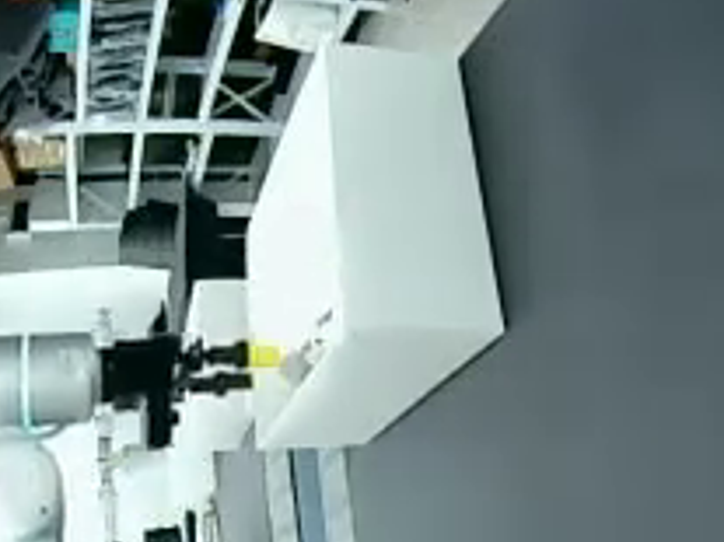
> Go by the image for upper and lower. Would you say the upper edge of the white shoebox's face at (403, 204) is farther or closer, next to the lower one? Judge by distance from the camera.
farther
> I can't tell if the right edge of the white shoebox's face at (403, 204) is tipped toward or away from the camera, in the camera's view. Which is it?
away
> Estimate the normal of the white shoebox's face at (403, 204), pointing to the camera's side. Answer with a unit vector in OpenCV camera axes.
x=0.35, y=-0.44, z=-0.83
